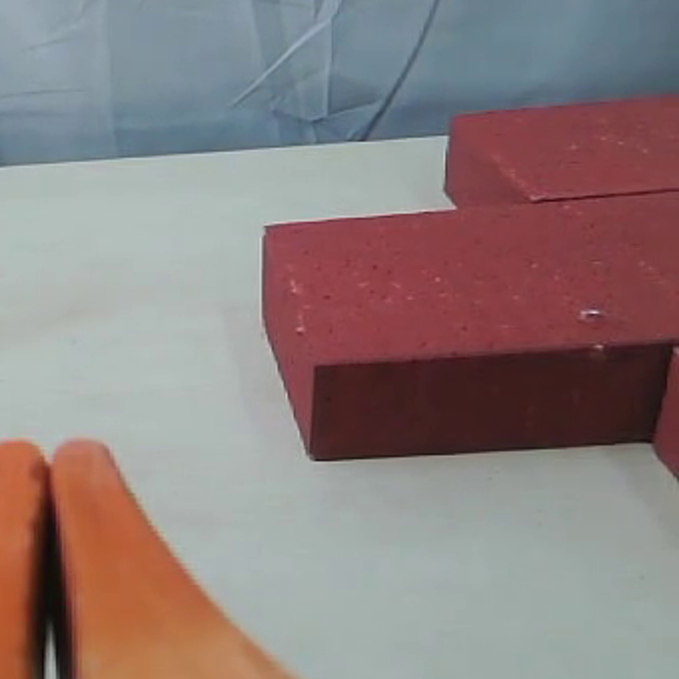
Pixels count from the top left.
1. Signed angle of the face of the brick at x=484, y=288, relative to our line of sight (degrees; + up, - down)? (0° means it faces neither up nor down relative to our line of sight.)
59
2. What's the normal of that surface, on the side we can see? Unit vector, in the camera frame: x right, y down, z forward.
x=0.05, y=-0.83, z=-0.56
